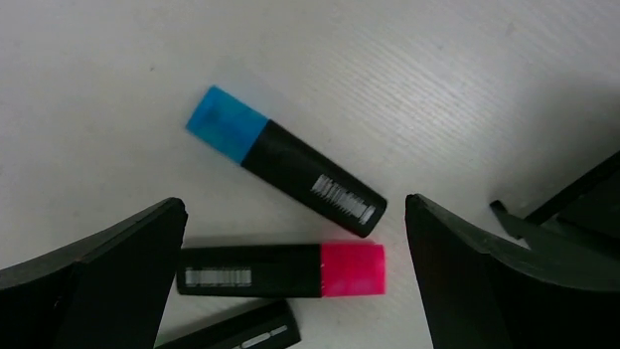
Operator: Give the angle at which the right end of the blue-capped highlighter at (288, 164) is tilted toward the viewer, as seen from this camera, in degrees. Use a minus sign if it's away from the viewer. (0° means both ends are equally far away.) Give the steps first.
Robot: Ends: right (378, 222); left (197, 105)
Axis, left to right (right, down, forward): [0.84, 0.54, 0.08]
Result: -1
